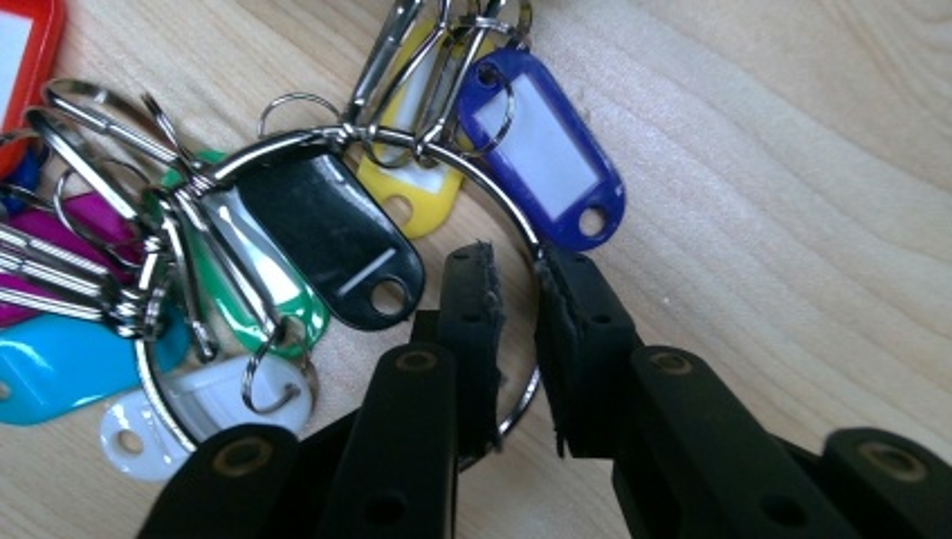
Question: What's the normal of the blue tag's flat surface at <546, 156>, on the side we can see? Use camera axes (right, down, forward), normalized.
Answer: x=0.15, y=0.24, z=-0.96

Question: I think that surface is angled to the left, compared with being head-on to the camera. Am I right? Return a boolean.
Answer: false

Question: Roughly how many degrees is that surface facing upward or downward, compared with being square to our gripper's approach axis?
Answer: 4° up

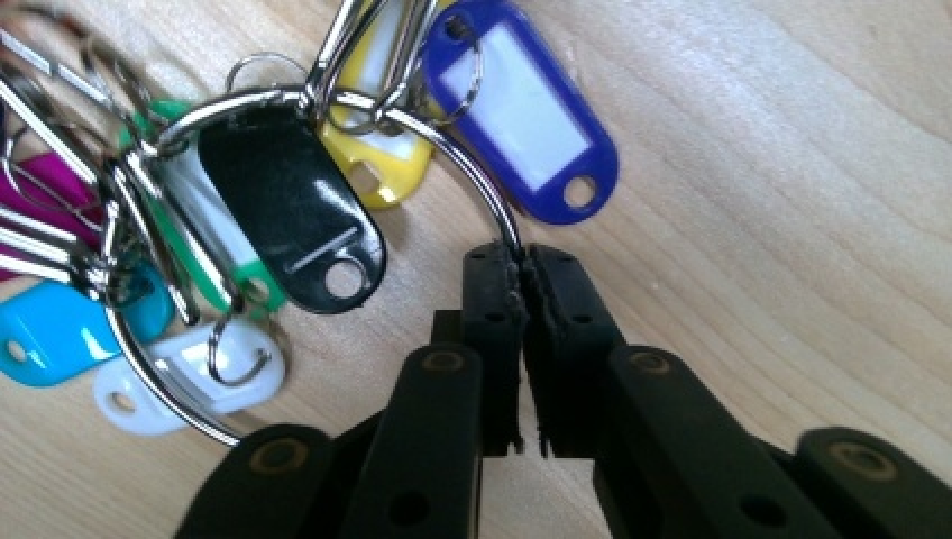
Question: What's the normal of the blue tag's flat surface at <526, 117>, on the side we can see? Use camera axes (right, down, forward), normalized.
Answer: x=0.07, y=0.40, z=-0.92

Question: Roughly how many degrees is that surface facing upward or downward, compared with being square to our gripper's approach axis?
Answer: 5° down

